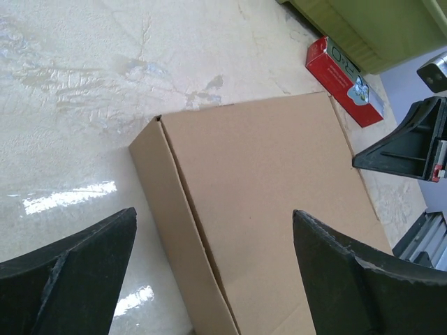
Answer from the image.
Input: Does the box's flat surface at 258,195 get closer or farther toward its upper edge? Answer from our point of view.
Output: farther
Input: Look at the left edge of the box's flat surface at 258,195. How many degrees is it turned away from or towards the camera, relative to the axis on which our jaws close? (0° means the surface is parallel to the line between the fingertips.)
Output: towards by 36°
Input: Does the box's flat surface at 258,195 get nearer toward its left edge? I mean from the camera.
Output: yep
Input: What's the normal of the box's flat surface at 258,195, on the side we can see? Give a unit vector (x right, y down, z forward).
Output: (0.59, -0.25, -0.77)
